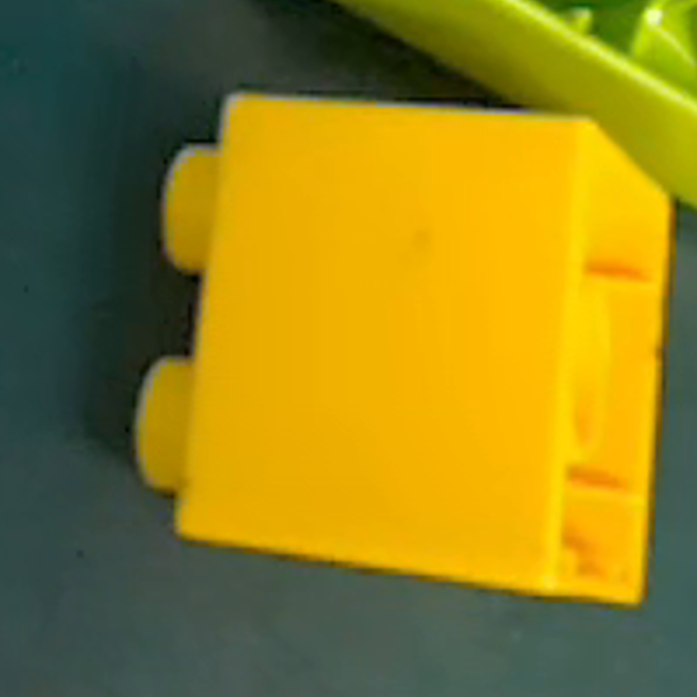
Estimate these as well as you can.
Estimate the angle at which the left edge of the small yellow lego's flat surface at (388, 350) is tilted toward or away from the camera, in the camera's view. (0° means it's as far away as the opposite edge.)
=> 14° away
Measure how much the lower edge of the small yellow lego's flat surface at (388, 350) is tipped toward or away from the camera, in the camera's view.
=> 5° toward
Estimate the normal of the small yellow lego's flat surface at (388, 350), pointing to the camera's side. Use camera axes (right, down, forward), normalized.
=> [-0.25, -0.09, -0.96]
